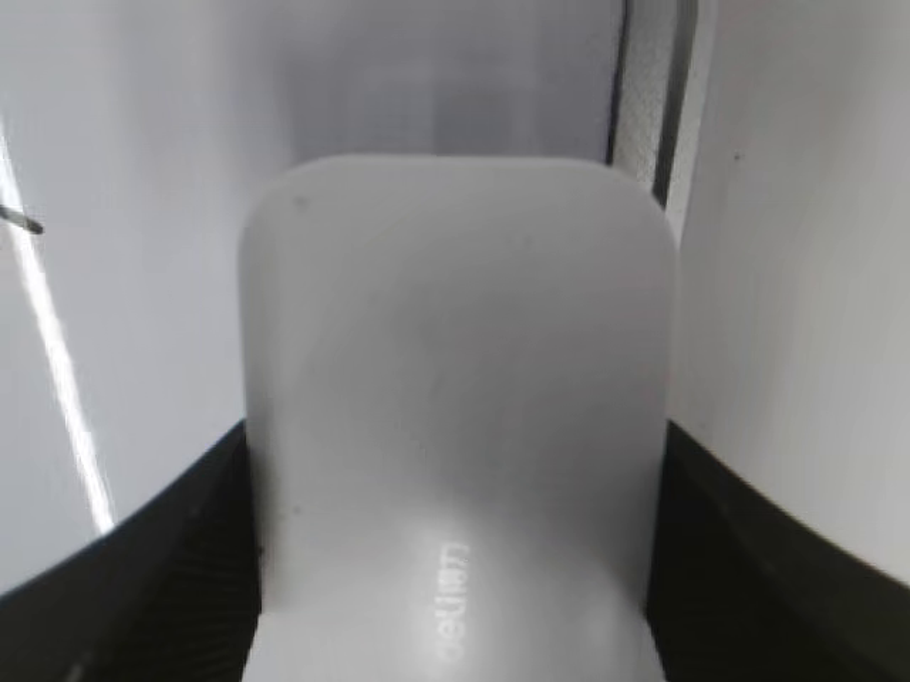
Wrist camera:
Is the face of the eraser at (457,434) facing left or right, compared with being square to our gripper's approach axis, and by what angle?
left by 1 degree
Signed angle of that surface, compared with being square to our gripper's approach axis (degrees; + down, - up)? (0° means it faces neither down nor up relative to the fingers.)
-14
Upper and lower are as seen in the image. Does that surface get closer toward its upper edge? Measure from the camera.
yes
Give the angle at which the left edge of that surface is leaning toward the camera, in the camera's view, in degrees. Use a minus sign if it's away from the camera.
0
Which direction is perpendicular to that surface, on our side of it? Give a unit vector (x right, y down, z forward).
(0.00, 0.22, -0.98)
